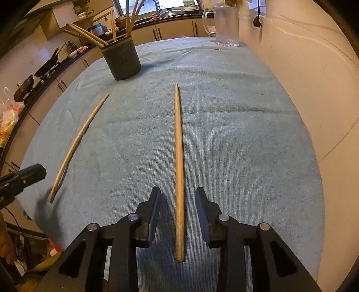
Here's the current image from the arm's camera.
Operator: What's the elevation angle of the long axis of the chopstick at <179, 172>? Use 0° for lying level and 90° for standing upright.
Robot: 1 deg.
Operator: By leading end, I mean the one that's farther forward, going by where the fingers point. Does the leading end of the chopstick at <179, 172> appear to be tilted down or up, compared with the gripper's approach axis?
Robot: Up.
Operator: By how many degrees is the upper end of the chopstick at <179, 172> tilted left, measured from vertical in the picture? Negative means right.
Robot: 1
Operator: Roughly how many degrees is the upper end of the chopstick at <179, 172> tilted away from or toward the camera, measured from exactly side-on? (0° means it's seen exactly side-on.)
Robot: Away by 36 deg.
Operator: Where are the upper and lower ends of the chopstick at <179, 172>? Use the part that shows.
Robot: <176, 83> and <181, 261>
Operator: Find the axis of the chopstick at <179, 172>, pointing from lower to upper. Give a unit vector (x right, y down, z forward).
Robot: (-0.03, -0.83, 0.56)
